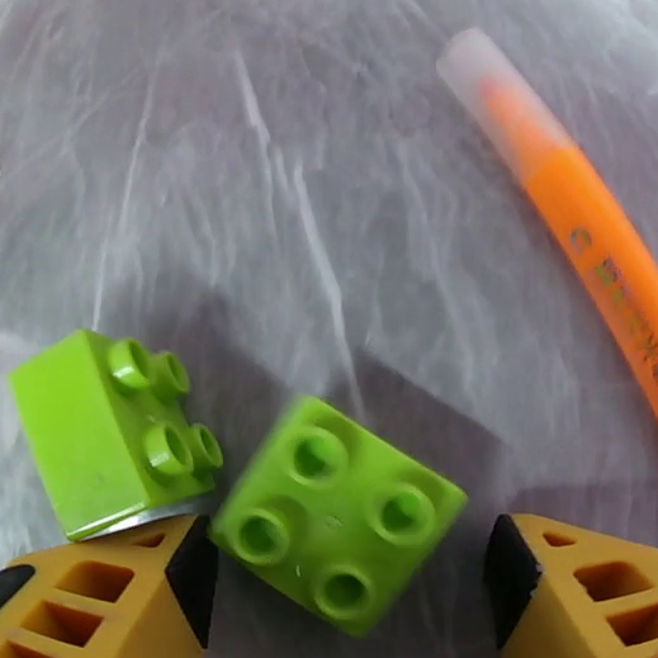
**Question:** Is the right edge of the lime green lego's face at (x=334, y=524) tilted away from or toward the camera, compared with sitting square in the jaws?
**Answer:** toward the camera

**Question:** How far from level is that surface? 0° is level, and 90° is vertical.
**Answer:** 3 degrees

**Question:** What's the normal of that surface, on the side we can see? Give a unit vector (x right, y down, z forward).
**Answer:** (-0.18, -0.17, -0.97)

